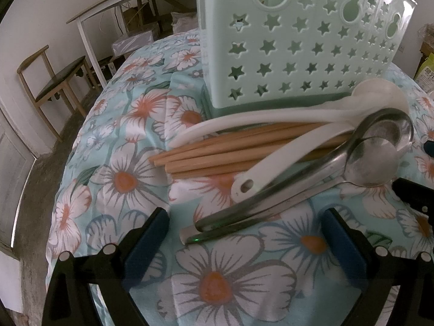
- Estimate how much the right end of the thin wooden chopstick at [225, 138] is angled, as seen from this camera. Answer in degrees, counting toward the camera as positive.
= 8
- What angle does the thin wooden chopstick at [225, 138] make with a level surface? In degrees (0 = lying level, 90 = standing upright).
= 7°.
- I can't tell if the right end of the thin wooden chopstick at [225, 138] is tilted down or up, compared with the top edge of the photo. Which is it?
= Up.
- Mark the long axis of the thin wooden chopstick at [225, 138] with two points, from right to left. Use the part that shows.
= [303, 121] and [148, 158]
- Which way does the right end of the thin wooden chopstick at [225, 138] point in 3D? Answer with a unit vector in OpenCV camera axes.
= (0.96, -0.22, -0.19)
